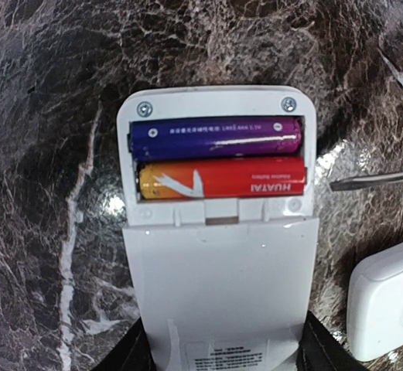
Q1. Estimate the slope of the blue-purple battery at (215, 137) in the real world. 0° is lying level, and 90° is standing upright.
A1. 2 degrees

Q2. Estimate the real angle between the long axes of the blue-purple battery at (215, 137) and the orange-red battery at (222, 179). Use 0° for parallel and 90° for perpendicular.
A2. 3 degrees

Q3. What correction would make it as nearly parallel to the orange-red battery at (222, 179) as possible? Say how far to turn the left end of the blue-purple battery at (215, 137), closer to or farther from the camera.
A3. turn it farther from the camera by 2 degrees

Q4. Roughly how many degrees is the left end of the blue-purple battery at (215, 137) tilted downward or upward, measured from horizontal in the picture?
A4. downward by 4 degrees

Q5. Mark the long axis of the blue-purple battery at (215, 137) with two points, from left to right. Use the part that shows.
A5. (130, 145) and (301, 133)

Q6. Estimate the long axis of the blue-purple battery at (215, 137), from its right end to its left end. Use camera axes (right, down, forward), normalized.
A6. (-1.00, 0.08, 0.00)

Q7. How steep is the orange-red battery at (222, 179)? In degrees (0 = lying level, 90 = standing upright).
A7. 1 degree

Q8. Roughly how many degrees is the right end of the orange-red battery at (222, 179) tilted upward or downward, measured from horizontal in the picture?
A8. upward by 2 degrees

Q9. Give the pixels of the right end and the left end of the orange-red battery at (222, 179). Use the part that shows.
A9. (305, 176) and (139, 182)

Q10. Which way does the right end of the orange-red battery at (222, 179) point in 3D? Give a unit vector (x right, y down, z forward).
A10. (1.00, -0.04, -0.04)

